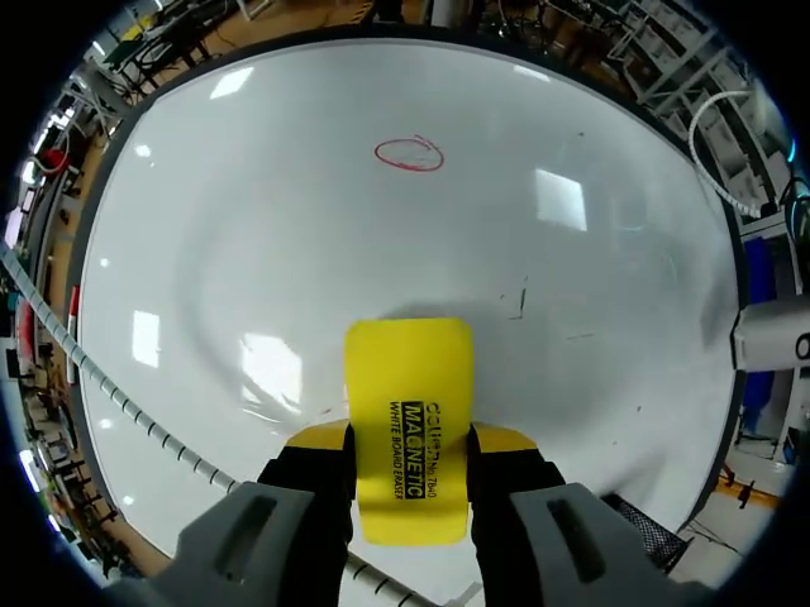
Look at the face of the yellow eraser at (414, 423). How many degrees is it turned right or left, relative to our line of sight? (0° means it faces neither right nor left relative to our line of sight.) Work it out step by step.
Normal (right, down, forward): x=-0.03, y=-0.17, z=-0.98
Result: 0 degrees
